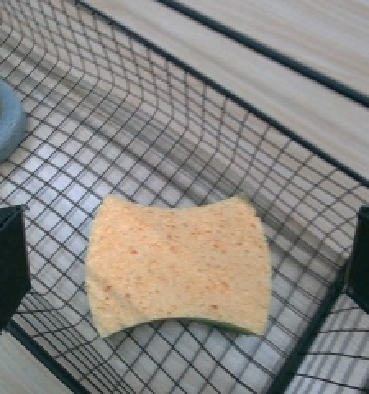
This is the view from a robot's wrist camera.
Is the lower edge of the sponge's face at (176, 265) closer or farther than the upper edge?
Closer.
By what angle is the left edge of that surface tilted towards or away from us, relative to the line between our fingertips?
0°.
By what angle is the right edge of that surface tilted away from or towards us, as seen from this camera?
4° away from us.
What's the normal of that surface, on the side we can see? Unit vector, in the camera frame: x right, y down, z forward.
(0.08, -0.39, -0.92)
